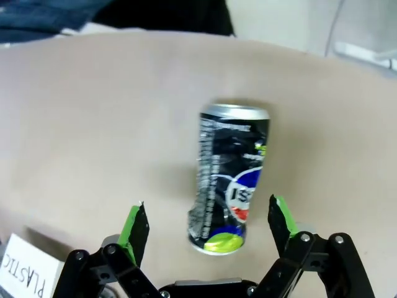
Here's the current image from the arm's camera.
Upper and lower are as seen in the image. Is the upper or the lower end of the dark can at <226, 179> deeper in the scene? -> the lower end
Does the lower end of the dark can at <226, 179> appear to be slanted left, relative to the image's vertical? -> yes
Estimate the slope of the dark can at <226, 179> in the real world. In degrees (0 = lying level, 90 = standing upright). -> 0°
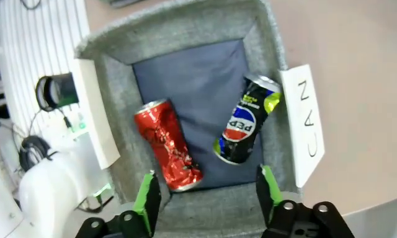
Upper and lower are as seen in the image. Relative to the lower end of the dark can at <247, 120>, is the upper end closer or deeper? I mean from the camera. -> closer
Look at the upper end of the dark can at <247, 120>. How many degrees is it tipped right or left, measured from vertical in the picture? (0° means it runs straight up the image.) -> right by 29°
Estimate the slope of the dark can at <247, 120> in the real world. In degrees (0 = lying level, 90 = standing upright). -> 12°
